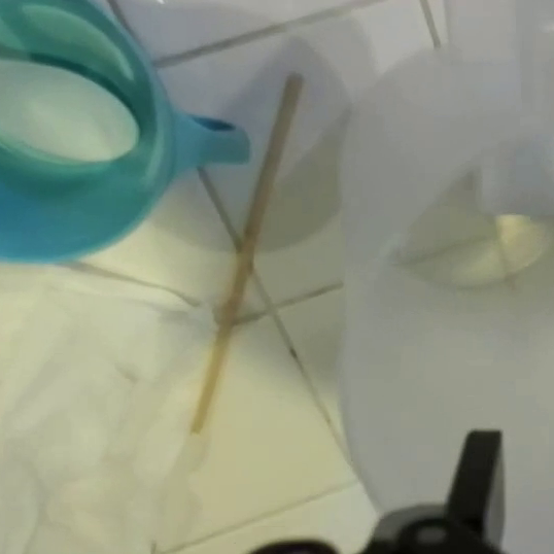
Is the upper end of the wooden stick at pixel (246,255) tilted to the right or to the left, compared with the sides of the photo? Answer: Right
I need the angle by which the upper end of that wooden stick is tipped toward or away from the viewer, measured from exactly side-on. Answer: Toward by 22°
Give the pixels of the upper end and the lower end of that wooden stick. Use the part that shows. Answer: (296,73) and (197,434)
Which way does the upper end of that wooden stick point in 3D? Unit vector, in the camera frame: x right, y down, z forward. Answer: (0.26, -0.89, -0.37)
